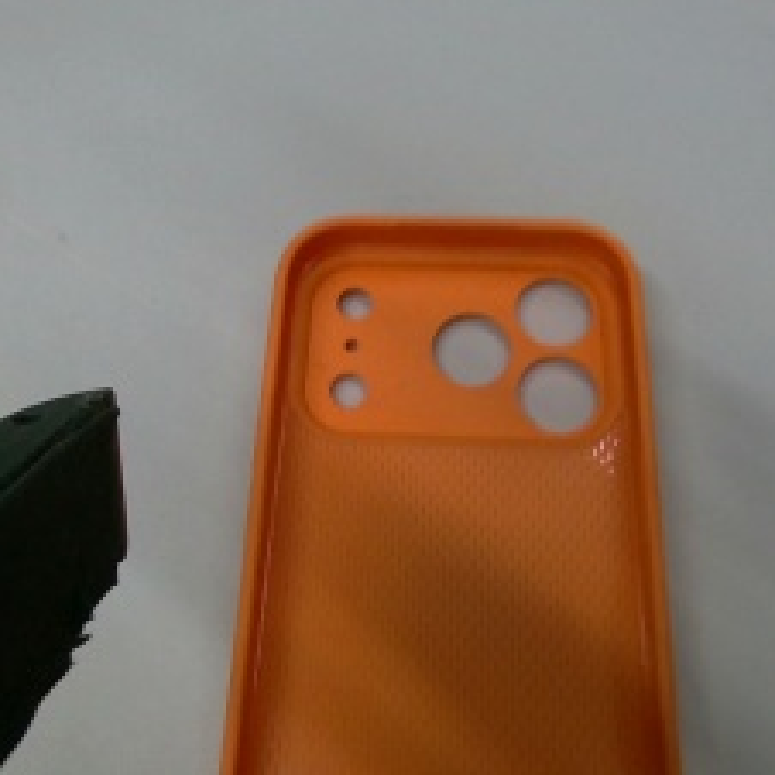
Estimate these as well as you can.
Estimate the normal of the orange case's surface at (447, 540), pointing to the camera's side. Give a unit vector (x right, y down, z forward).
x=-0.06, y=-0.35, z=-0.93
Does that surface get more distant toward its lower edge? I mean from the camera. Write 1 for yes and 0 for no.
0
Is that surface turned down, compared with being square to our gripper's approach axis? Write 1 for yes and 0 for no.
0
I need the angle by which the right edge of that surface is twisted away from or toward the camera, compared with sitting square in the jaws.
toward by 3 deg
